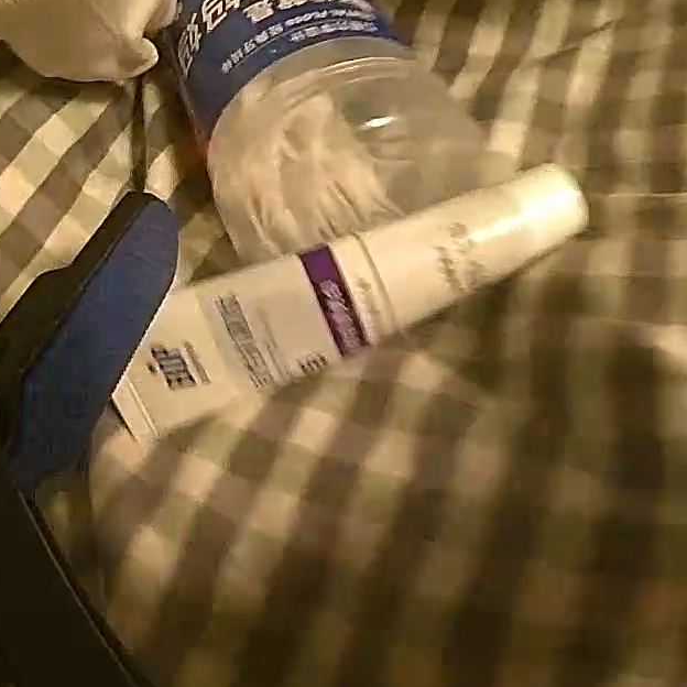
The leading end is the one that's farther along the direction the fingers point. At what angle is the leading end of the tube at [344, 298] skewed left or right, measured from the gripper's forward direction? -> Right by 66 degrees
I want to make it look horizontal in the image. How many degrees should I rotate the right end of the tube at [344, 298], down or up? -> Turn it down by 22 degrees
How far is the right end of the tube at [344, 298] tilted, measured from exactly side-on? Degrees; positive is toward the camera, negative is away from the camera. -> -2
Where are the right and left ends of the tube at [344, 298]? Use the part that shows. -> [580, 189] and [102, 384]
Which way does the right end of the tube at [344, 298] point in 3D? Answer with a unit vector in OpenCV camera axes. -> [0.92, -0.40, 0.01]
